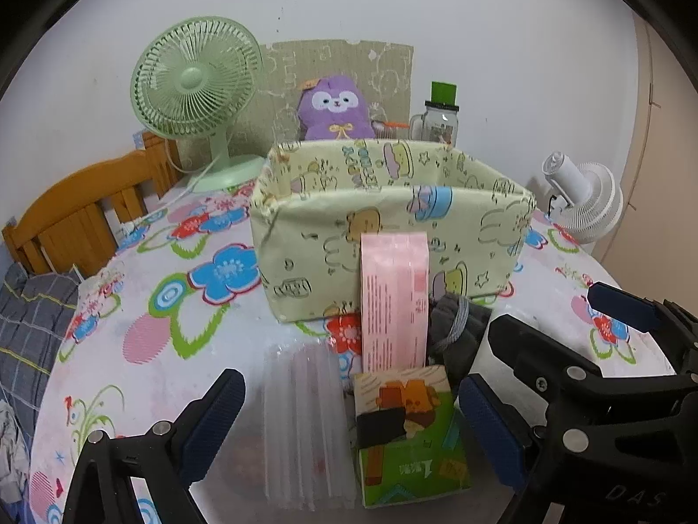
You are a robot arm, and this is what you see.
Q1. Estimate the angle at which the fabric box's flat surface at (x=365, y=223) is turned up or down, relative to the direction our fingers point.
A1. Down by 30 deg

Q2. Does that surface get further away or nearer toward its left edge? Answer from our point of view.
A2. Nearer

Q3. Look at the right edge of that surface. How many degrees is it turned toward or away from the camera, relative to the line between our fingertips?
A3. Away by 11 deg

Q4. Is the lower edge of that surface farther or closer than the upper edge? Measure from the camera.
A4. Farther

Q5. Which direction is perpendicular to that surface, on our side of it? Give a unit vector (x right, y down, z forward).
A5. (0.19, 0.61, -0.77)

